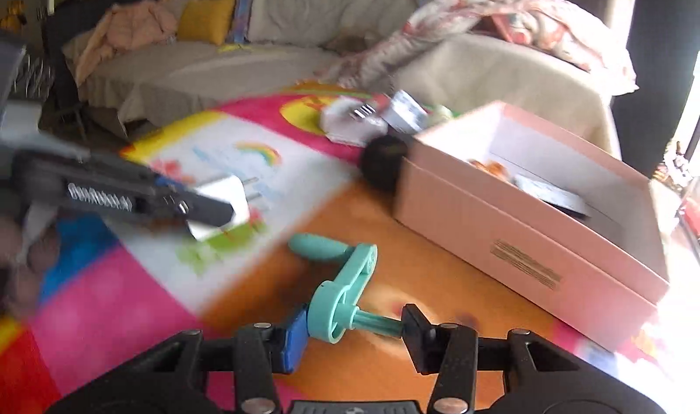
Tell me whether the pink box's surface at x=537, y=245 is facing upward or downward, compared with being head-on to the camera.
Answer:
down
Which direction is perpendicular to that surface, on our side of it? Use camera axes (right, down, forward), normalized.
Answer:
[-0.65, 0.38, -0.66]
